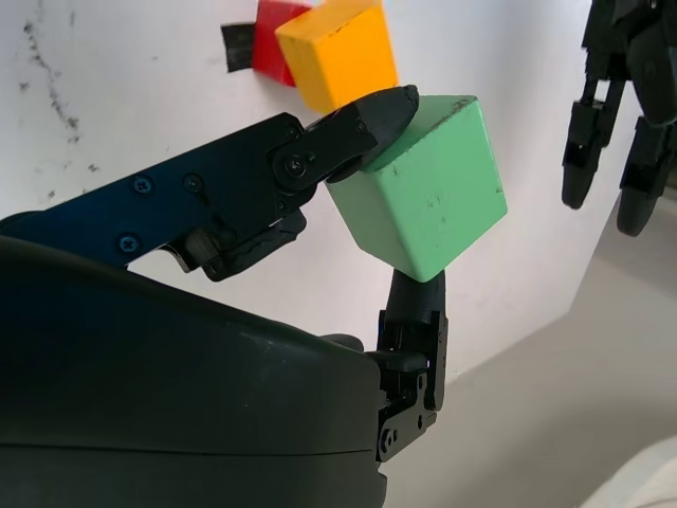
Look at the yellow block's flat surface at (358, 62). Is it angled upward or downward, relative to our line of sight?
downward
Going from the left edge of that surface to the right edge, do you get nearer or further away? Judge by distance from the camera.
further away
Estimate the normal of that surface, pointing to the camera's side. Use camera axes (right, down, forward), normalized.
x=0.50, y=0.49, z=-0.72
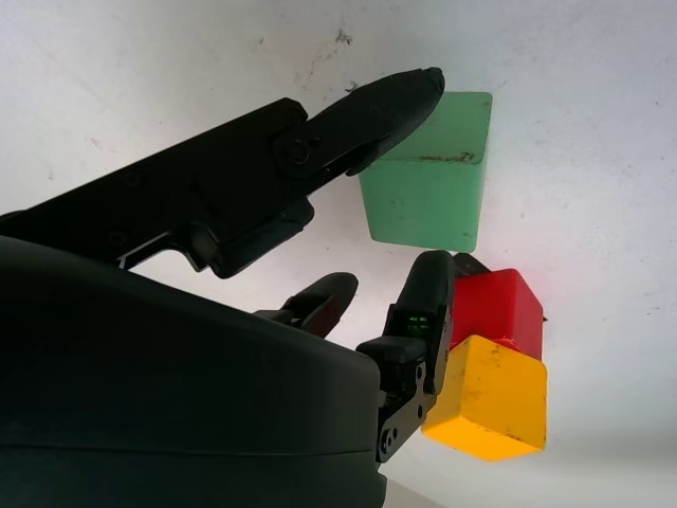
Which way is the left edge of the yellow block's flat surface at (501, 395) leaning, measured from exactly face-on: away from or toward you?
toward me
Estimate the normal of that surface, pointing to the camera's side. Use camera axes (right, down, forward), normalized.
x=0.24, y=-0.52, z=-0.82
